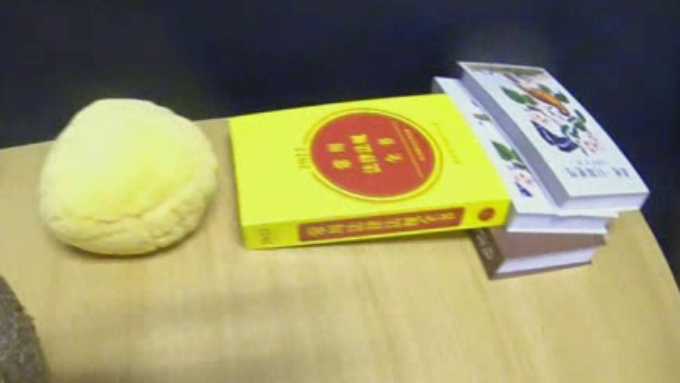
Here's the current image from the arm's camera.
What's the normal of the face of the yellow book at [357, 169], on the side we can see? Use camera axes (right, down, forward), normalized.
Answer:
x=0.01, y=-0.66, z=-0.75
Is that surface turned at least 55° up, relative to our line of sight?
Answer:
no
